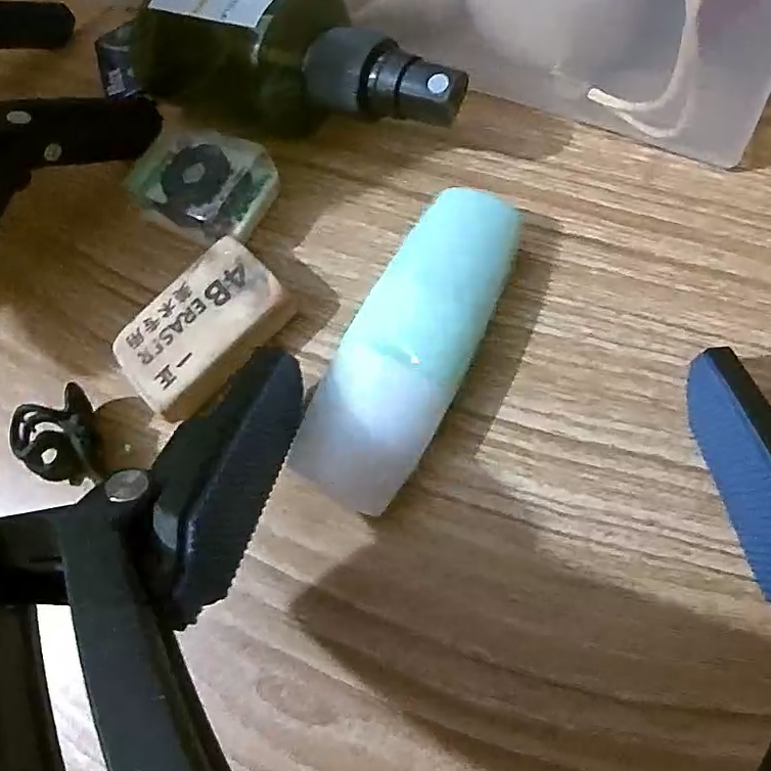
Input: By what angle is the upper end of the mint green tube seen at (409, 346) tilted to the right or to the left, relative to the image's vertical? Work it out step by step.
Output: Ends: upper (490, 193); lower (330, 497)
Result: 28 degrees right.
